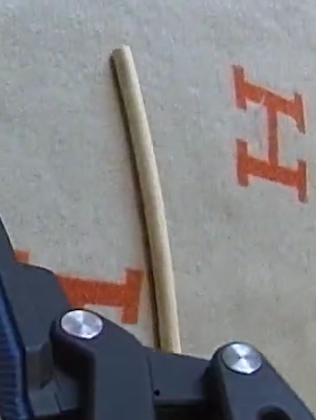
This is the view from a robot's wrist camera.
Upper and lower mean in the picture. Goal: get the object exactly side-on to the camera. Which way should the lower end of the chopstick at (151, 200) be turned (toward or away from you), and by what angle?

turn it toward me by 1°

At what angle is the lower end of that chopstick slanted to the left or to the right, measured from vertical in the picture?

to the right by 9°

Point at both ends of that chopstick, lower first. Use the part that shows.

(169, 355) and (119, 45)

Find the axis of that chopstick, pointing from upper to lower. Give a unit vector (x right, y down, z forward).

[0.19, 0.98, 0.03]

